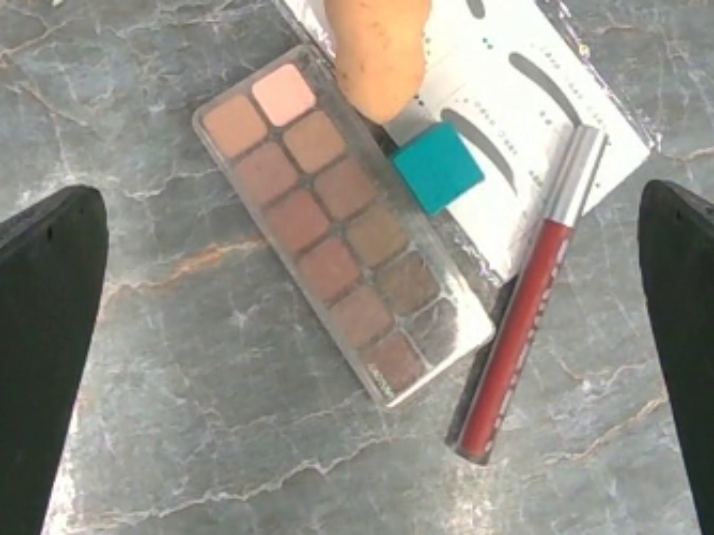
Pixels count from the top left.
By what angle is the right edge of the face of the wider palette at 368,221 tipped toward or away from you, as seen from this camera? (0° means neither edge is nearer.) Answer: 10° away from me
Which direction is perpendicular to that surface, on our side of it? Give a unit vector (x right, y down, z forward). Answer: (0.16, 0.06, -0.99)
